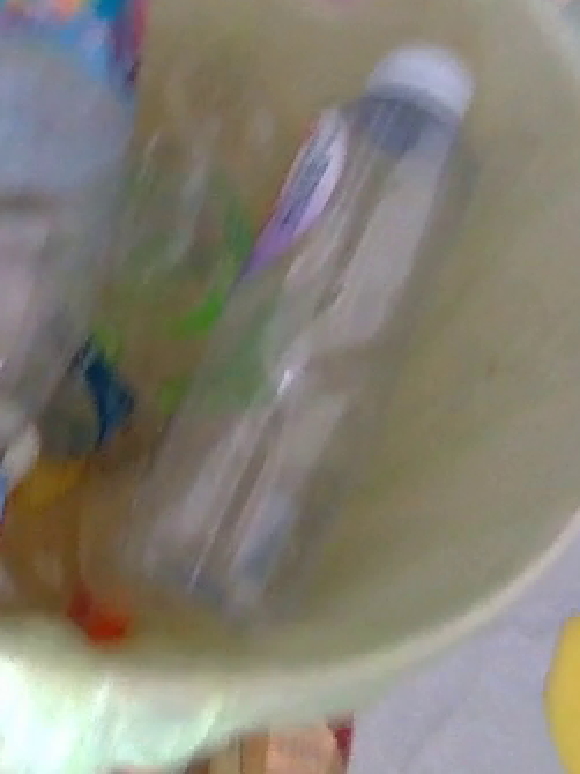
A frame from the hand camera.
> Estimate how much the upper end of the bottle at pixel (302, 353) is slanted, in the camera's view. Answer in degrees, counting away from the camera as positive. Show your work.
Ends: upper (446, 52); lower (164, 640)
Axis, lower to upper (right, down, forward): x=0.42, y=-0.88, z=0.20
Result: 16
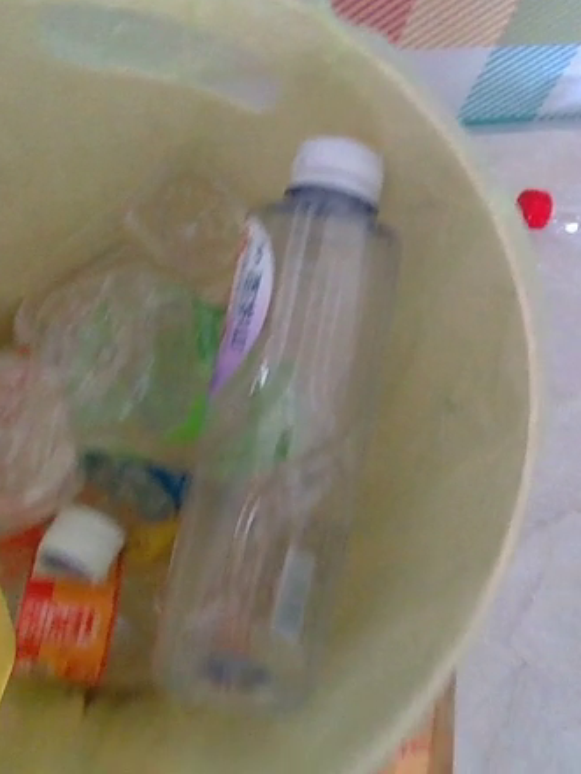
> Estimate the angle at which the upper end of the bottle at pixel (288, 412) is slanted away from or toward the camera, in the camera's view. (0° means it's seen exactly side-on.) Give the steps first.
Ends: upper (342, 137); lower (230, 707)
Axis, lower to upper (right, down, forward): x=0.19, y=-0.98, z=0.05
Result: 1 degree away.
